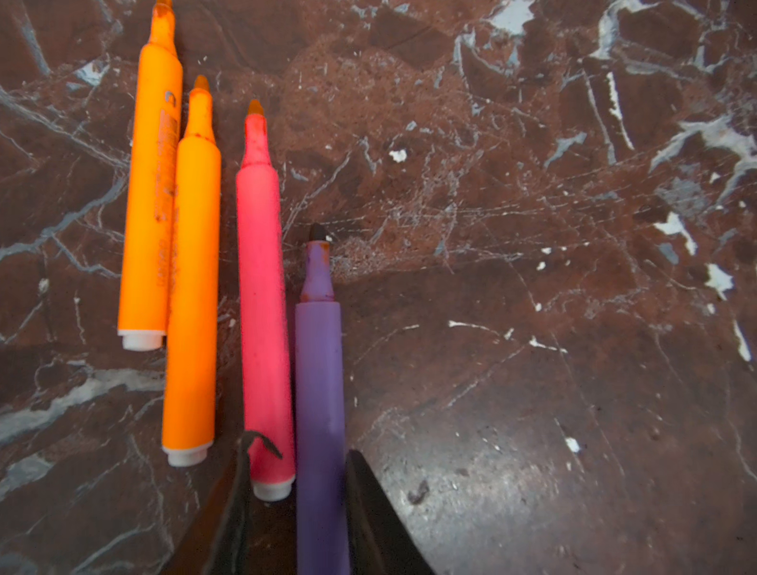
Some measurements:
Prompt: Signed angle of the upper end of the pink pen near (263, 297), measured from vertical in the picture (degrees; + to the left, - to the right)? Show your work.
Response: Ends: upper (253, 100); lower (273, 501)
Result: 3

